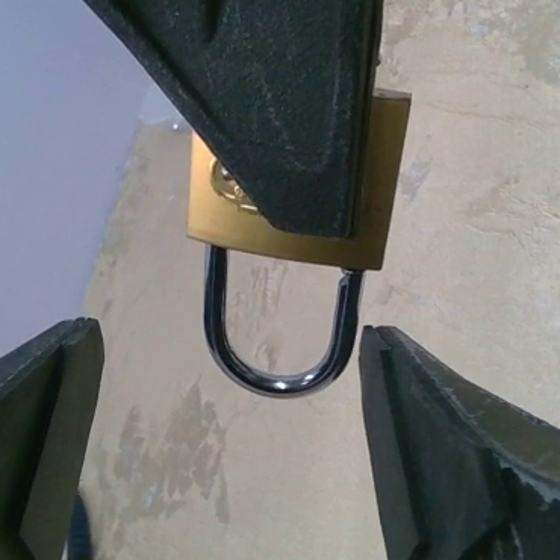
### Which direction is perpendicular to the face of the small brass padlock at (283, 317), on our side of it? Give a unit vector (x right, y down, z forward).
(-0.71, -0.36, -0.60)

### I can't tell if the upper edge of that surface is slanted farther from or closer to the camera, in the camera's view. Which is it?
Farther from the camera

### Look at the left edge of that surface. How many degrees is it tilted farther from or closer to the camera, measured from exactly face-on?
Farther from the camera by 49 degrees

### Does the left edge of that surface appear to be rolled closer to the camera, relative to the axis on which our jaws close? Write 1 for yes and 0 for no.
0

